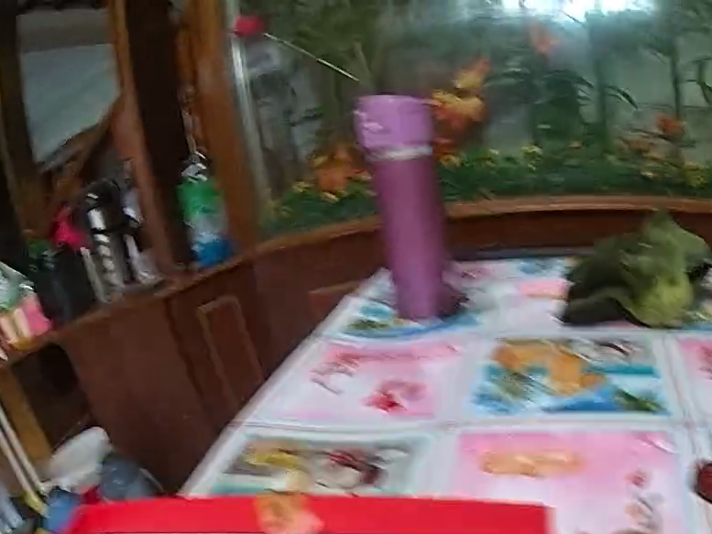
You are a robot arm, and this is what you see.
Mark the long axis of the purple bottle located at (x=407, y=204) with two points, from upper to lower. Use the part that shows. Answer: (x=388, y=92) and (x=428, y=319)
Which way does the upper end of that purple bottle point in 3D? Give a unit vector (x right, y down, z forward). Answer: (-0.24, -0.95, -0.22)
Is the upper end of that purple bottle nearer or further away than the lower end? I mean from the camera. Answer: Nearer
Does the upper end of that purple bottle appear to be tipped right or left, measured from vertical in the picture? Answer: Left
